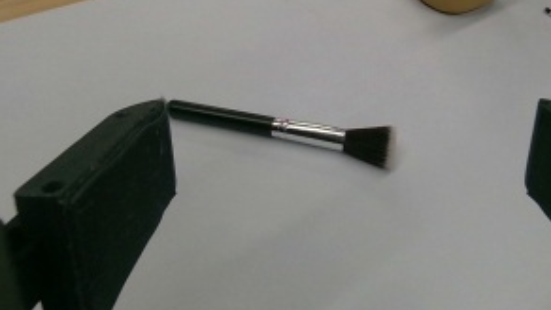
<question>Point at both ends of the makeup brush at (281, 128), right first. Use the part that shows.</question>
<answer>(391, 149) and (167, 106)</answer>
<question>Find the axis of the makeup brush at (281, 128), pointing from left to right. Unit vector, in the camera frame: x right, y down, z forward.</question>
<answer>(0.96, 0.20, -0.21)</answer>
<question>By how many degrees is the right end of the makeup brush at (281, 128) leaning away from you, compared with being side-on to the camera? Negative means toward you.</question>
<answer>-13</answer>
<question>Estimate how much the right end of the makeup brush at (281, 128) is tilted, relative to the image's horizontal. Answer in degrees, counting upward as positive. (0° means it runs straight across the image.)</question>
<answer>-11</answer>
